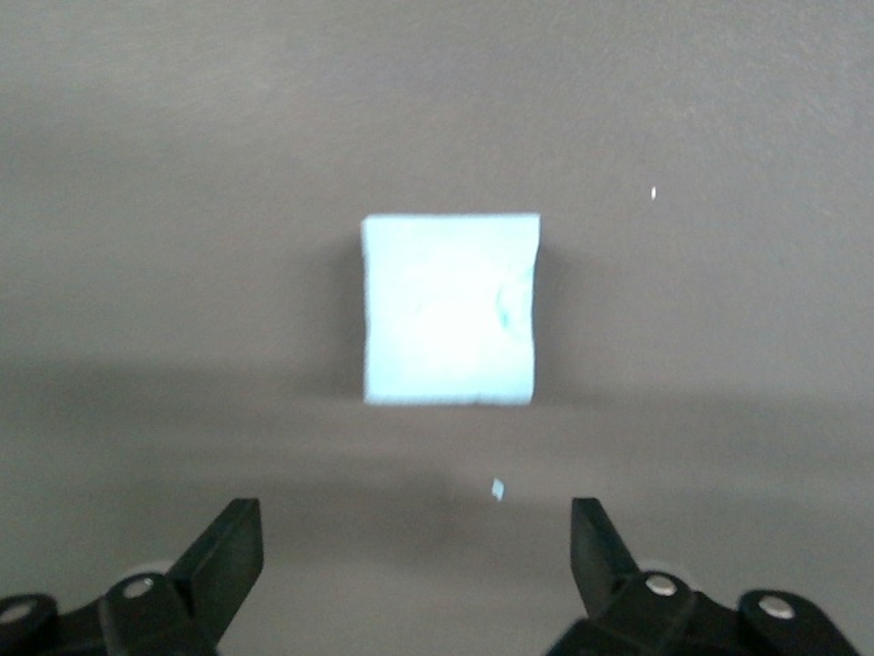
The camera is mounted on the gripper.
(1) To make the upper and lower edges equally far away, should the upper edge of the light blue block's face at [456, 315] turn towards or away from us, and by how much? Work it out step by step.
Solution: Normal (right, down, forward): (-0.07, 0.11, -0.99)
Result: Turn it away from us by 5 deg.
